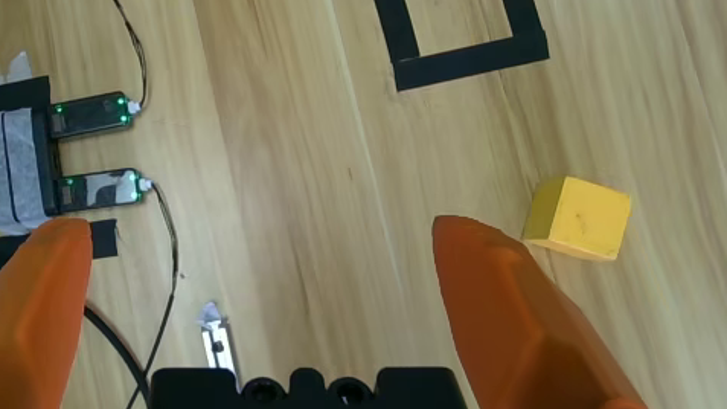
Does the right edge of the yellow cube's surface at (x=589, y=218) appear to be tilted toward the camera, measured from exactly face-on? No.
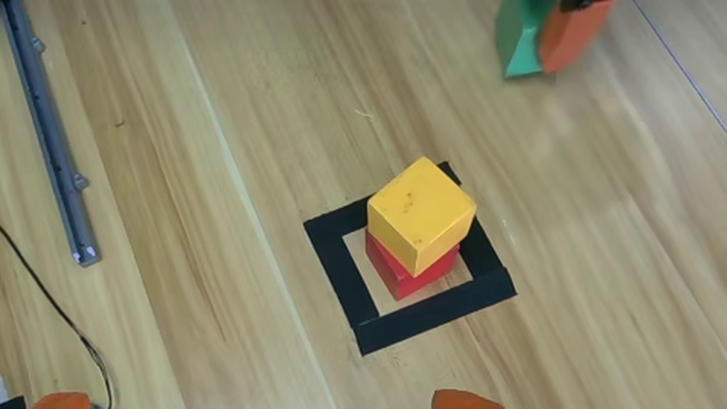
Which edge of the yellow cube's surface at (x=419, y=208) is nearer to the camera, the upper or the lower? The lower edge.
